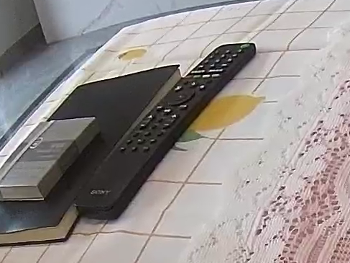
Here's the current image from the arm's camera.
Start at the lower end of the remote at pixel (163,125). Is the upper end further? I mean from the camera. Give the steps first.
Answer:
Ends: upper (249,40); lower (86,219)
Axis, lower to upper (right, down, forward): x=0.53, y=-0.58, z=0.62
Result: yep
